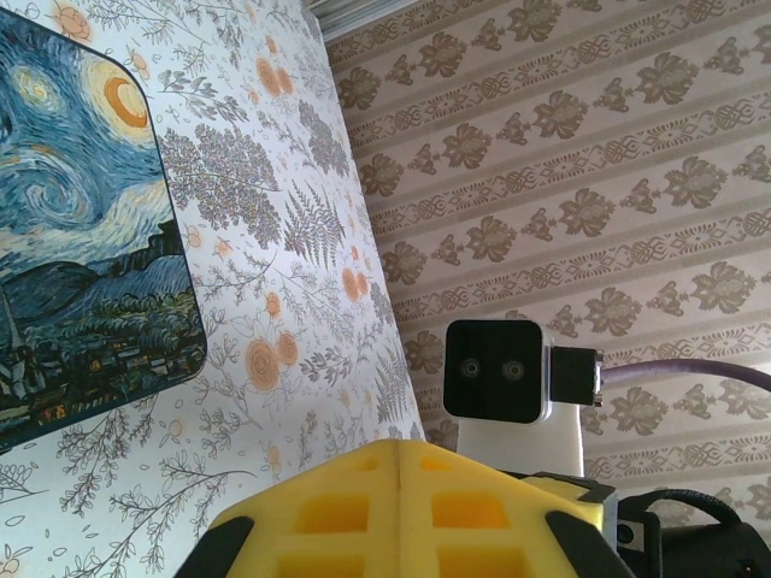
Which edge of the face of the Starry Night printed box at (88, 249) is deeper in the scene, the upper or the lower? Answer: upper
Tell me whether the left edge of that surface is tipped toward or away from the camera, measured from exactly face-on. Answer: toward
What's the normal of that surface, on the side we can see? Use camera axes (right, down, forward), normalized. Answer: x=0.93, y=-0.23, z=-0.30
